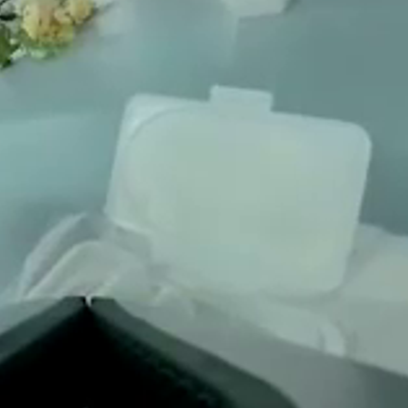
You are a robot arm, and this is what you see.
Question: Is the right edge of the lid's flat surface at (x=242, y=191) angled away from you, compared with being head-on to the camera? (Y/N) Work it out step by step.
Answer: Normal (right, down, forward): (-0.28, 0.04, -0.96)
Result: N

